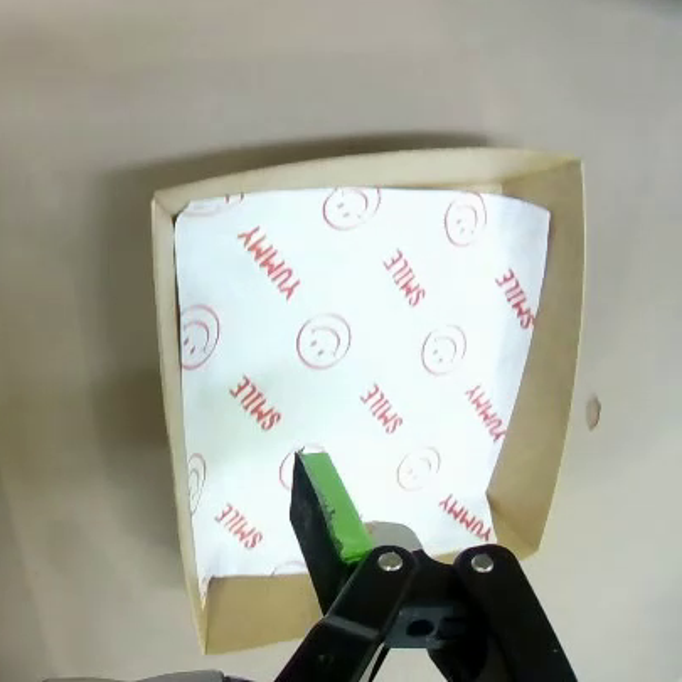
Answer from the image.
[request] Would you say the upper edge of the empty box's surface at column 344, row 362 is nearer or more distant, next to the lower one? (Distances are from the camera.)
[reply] nearer
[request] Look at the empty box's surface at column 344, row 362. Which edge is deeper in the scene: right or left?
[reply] right
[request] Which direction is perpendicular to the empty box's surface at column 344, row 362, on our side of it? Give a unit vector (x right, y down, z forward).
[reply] [0.40, 0.31, -0.86]
